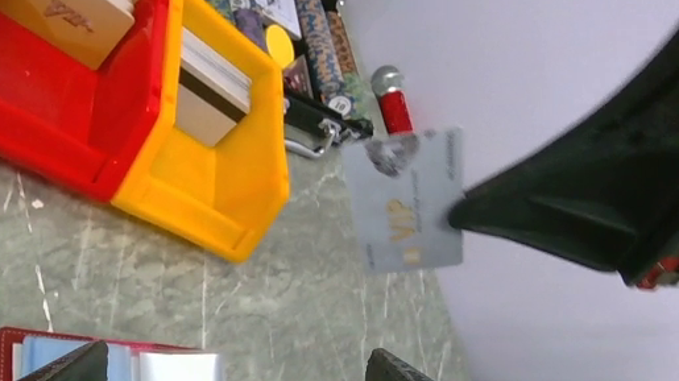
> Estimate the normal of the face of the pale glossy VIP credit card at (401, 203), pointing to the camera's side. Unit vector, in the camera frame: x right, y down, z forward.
(-0.02, 0.56, -0.83)
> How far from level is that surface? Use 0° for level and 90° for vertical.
82 degrees
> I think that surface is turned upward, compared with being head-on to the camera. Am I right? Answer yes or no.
no
